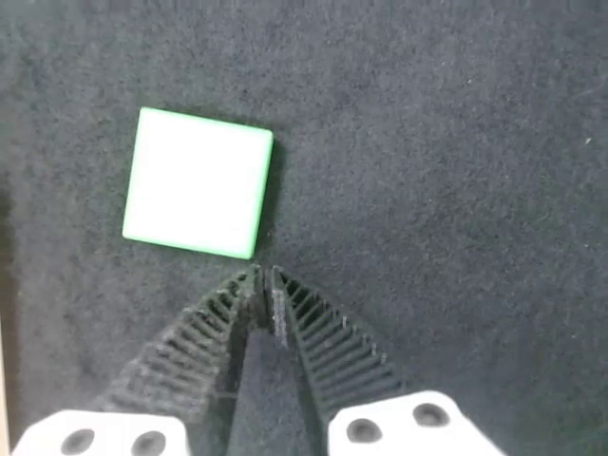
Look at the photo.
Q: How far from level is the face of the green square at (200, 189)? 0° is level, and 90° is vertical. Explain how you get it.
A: Normal (right, down, forward): (0.01, 0.05, -1.00)
Up: (0.01, 0.10, -0.99)
Result: 3 deg.
